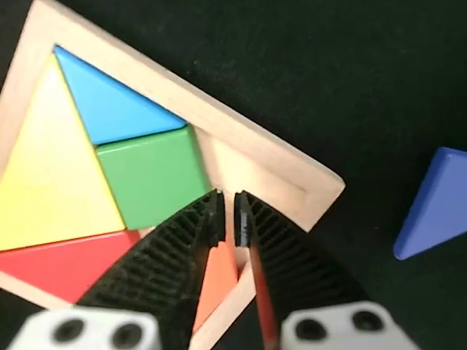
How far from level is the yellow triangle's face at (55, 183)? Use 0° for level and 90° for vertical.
1 deg
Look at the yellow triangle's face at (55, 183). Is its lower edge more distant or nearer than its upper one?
More distant
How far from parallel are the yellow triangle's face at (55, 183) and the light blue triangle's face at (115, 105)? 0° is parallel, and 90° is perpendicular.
1 deg
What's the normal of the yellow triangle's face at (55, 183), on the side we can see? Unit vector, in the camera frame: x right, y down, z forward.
[-0.07, 0.42, -0.91]
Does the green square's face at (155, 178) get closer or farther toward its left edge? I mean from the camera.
Farther
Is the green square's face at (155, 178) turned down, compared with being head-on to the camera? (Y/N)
Y
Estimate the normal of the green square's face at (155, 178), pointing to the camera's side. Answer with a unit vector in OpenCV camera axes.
[-0.07, 0.45, -0.89]
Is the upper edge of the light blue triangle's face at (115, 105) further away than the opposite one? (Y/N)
N
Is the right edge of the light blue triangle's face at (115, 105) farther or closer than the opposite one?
Closer
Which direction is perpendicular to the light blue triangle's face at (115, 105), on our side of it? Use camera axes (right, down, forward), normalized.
[-0.08, 0.44, -0.90]
